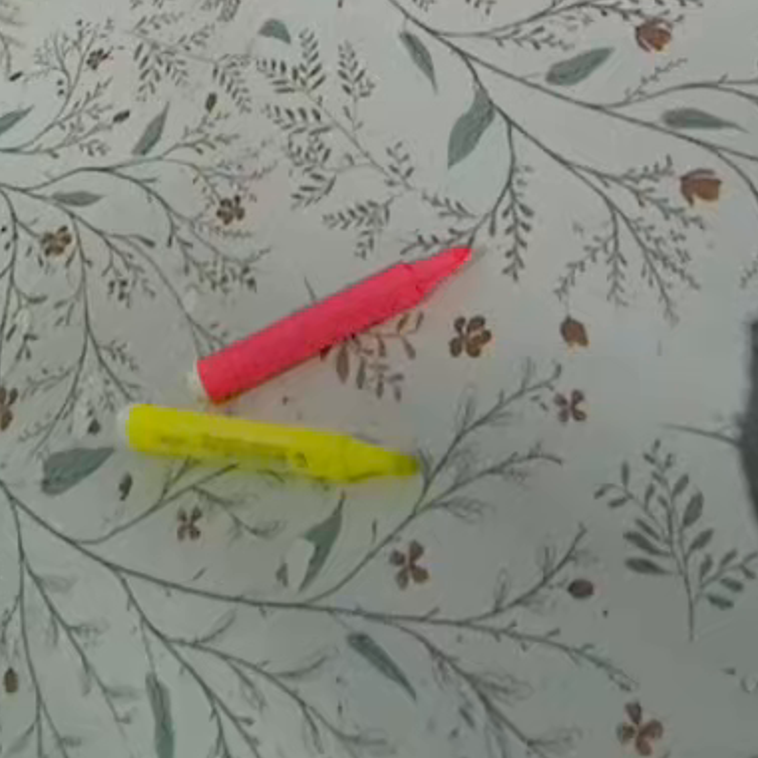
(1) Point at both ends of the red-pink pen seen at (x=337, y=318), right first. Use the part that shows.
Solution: (x=471, y=253) and (x=202, y=384)
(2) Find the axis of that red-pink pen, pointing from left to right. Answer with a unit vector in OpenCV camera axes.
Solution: x=0.91, y=-0.40, z=-0.04
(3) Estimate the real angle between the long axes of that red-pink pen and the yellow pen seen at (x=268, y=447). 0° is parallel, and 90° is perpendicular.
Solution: 32°.
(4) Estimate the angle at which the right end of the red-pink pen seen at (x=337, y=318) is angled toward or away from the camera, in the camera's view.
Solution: 3° toward.
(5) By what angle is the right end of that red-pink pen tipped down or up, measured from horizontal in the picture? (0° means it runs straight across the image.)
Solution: 26° up.
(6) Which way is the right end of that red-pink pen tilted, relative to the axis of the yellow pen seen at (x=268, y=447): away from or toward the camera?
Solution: Away.
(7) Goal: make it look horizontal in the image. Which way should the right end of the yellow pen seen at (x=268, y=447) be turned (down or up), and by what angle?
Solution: Turn it 9° up.
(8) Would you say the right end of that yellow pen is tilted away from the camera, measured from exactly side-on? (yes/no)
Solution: No.
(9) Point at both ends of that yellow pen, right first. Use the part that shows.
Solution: (x=418, y=470) and (x=123, y=425)
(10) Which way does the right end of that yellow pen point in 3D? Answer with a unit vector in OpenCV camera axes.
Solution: x=0.93, y=0.05, z=-0.35
